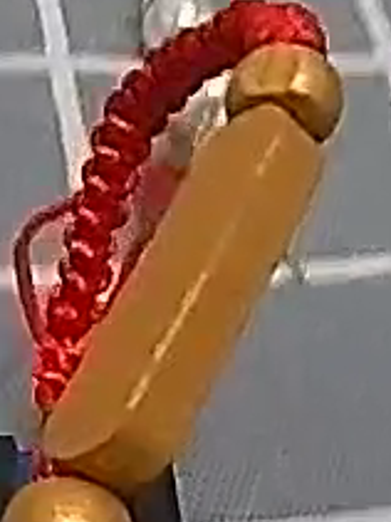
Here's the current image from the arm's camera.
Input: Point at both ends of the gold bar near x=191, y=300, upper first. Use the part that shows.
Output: x=288, y=109 and x=91, y=490
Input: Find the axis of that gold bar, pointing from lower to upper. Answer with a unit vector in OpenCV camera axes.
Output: x=0.44, y=-0.85, z=0.30
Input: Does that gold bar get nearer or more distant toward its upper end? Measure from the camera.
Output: more distant
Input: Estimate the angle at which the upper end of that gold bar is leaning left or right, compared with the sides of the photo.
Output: right by 27°
